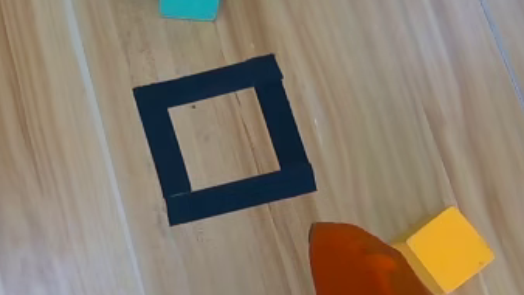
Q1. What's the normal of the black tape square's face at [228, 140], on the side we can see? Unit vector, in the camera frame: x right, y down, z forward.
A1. [0.17, -0.28, -0.94]

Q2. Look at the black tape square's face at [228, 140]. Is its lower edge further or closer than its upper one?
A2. Closer.

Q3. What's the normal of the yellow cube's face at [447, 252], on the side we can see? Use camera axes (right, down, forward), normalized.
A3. [0.15, -0.28, -0.95]

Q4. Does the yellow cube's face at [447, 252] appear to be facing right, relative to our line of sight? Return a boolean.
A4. True

